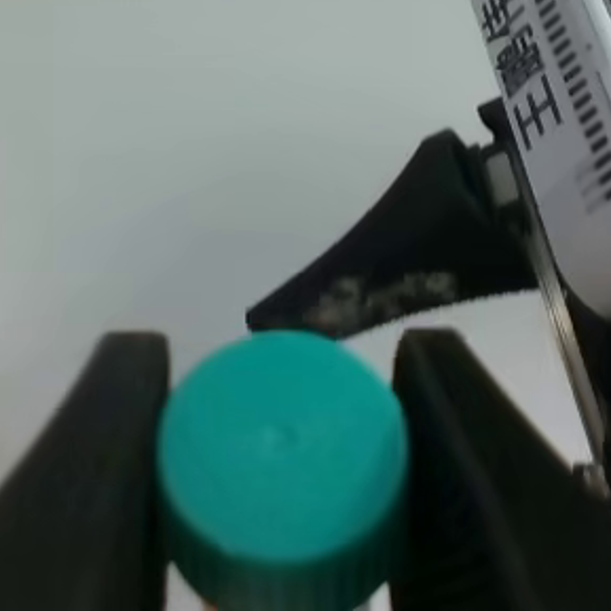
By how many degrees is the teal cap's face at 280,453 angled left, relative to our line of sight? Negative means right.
-2
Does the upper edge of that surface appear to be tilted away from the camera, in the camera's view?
Yes
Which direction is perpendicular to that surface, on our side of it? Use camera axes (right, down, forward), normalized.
(0.05, -0.63, -0.77)
